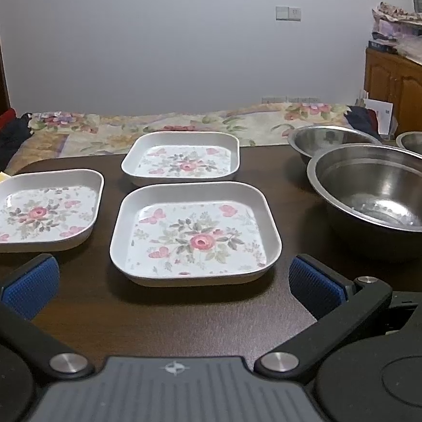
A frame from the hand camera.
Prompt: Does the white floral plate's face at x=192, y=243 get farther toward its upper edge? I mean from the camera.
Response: yes

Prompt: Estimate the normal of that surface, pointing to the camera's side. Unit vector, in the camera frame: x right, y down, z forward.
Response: x=0.00, y=-0.83, z=-0.55

